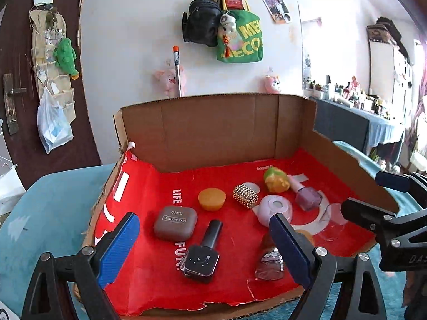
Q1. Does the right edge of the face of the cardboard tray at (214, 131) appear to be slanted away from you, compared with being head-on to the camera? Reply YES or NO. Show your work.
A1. Normal (right, down, forward): [0.18, 0.47, -0.87]
Result: YES

